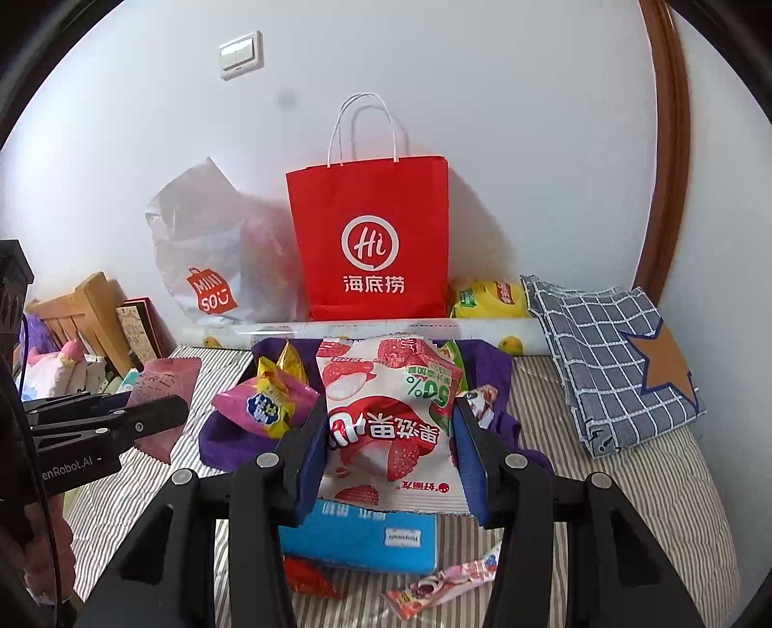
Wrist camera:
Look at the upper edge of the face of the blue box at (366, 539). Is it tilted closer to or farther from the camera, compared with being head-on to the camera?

Farther.

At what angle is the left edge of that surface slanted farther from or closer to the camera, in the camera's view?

Farther by 6 degrees.

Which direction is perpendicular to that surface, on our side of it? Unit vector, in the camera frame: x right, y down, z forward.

x=-0.05, y=-0.80, z=-0.60

